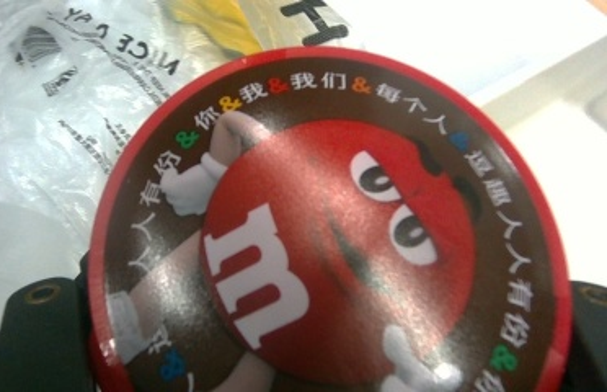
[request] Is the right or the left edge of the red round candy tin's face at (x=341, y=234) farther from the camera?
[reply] right
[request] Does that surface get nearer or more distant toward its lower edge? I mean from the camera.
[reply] nearer
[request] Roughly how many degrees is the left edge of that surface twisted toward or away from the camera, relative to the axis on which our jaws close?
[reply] 0°
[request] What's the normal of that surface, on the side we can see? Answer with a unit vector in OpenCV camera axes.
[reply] x=0.12, y=-0.29, z=-0.95
